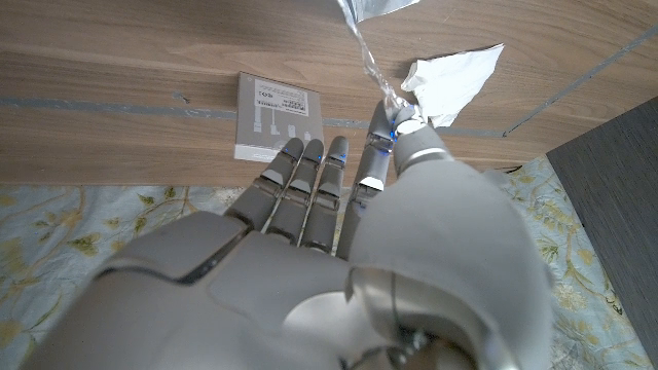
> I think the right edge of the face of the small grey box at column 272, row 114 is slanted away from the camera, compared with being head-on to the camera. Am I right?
Yes.
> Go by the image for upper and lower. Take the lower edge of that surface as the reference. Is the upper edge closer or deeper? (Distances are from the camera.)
Deeper.
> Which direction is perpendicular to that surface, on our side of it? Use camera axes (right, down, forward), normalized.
x=0.37, y=-0.42, z=-0.83
